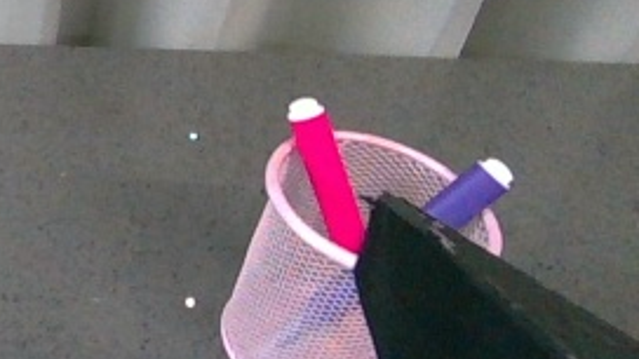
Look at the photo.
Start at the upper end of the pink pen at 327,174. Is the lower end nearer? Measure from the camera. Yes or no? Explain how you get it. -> Ends: lower 354,252; upper 301,98
Axis, upper to lower (right, down, forward): [0.27, 0.90, 0.36]
Result: no
